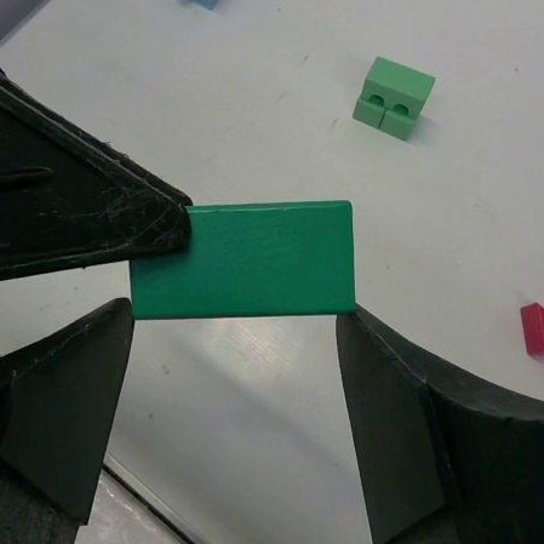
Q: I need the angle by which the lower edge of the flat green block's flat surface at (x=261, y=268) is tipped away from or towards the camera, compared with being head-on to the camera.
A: away from the camera by 7 degrees
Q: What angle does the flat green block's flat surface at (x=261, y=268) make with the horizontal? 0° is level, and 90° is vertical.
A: 23 degrees
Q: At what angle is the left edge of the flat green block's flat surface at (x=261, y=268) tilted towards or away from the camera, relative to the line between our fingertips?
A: away from the camera by 3 degrees
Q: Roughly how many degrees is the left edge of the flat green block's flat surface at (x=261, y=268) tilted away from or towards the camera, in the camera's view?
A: away from the camera by 2 degrees
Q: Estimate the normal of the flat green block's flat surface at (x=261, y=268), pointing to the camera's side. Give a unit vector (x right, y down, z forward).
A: (-0.01, 0.13, -0.99)
